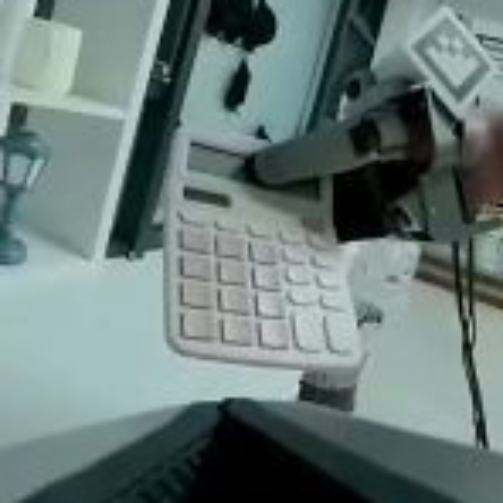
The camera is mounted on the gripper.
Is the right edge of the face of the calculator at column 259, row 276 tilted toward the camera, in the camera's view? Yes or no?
no
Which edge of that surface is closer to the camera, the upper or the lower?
the lower edge
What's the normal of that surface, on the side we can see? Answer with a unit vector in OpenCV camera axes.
(0.40, -0.48, -0.78)
